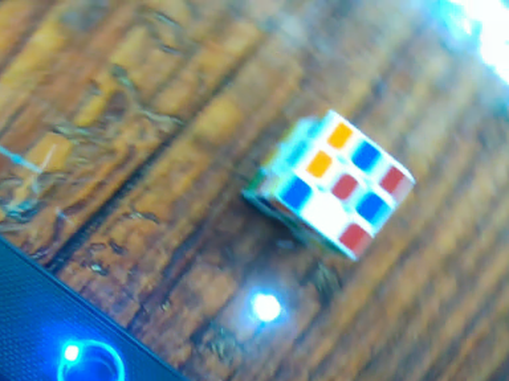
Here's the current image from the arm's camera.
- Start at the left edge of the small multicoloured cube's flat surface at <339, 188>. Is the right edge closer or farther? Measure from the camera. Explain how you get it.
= Normal (right, down, forward): x=0.32, y=0.00, z=-0.95
Result: farther
